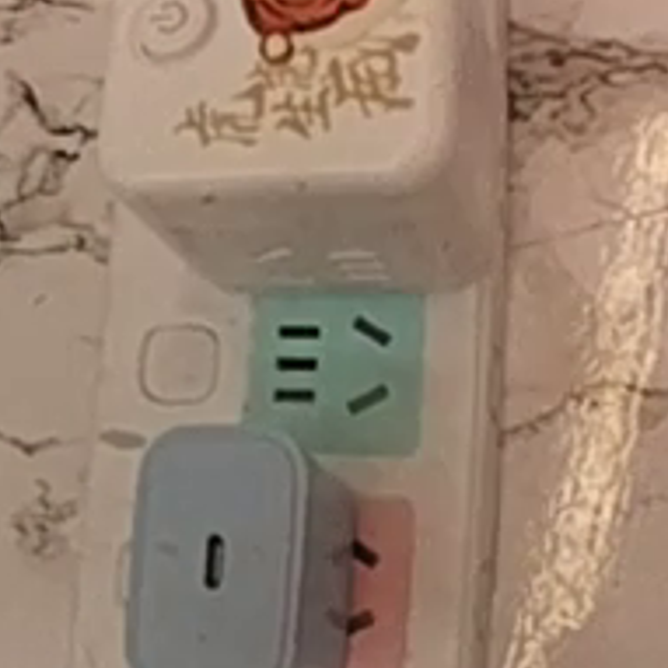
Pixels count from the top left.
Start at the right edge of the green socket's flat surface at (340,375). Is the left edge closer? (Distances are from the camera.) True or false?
false
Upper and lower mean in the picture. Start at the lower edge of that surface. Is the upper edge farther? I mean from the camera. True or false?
true
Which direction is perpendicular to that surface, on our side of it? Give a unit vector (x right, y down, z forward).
(-0.21, -0.27, -0.94)
